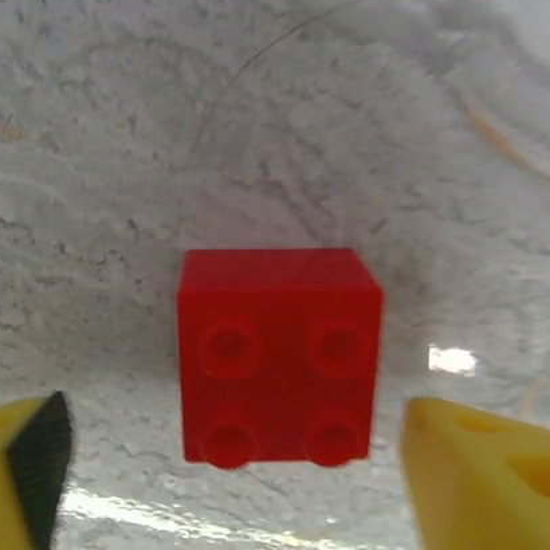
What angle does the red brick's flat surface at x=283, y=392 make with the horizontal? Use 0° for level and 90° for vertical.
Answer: 1 degree
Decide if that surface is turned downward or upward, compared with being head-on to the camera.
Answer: down
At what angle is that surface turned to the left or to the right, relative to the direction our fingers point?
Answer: 1 degree right
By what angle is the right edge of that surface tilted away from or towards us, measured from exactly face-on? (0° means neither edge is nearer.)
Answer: 7 degrees away
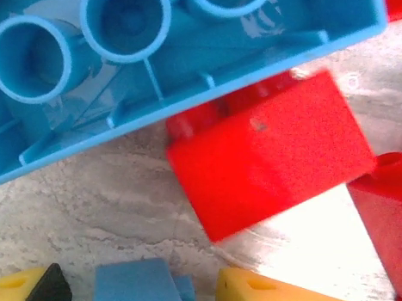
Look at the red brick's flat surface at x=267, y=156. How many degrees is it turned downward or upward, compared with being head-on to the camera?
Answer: 11 degrees down
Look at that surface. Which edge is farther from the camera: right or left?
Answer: right
